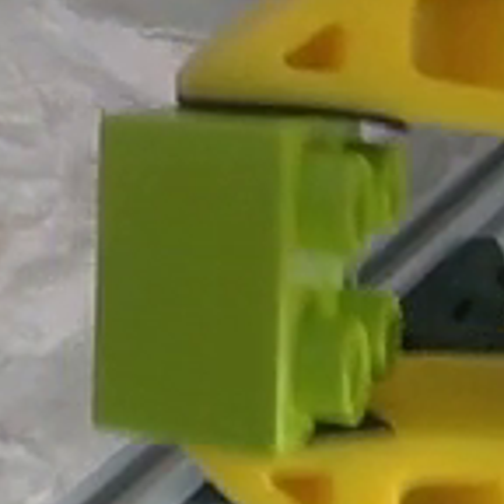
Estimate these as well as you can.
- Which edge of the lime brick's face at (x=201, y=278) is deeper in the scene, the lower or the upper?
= The lower edge.
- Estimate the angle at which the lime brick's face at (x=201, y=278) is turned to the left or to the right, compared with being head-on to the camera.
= To the left by 18 deg.
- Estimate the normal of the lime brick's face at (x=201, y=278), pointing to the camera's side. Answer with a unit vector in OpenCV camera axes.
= [-0.27, 0.16, -0.95]
